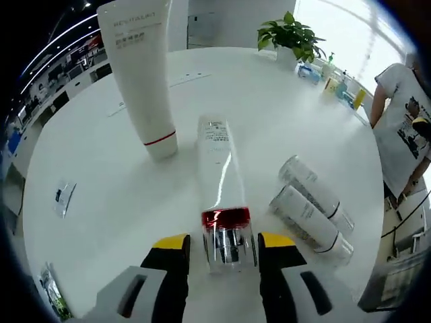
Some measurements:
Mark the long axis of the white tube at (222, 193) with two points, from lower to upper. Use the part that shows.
(231, 271) and (213, 115)
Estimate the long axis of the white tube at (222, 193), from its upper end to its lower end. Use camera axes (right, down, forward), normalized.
x=0.09, y=0.84, z=-0.53
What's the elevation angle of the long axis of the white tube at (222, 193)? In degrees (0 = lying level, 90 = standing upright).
4°.
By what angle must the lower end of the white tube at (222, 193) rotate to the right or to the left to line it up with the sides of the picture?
Turn it left by 7°.
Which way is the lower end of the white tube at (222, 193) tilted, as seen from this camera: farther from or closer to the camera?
Closer.
